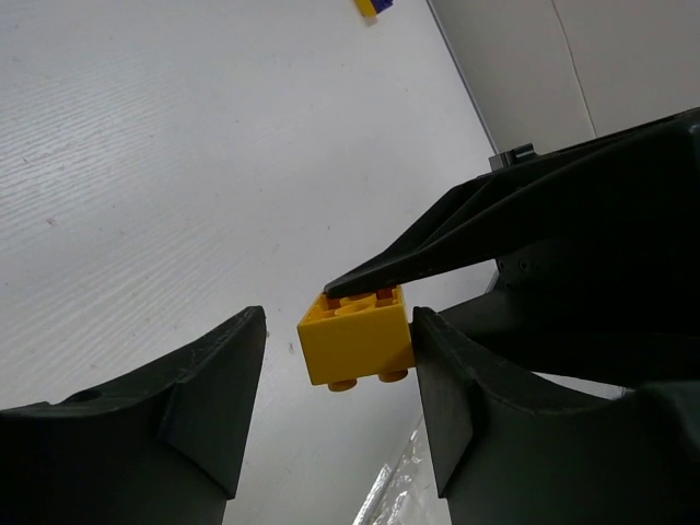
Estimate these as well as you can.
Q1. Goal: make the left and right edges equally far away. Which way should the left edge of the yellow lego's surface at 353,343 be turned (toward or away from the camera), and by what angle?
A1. Turn it 3 deg toward the camera

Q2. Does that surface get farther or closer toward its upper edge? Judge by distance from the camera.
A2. Closer

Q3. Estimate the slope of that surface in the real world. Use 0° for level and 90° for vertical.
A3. 52 deg

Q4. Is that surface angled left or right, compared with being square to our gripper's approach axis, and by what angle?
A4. 5 deg left

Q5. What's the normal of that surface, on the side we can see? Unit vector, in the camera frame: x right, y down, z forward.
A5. x=-0.07, y=0.10, z=-0.99

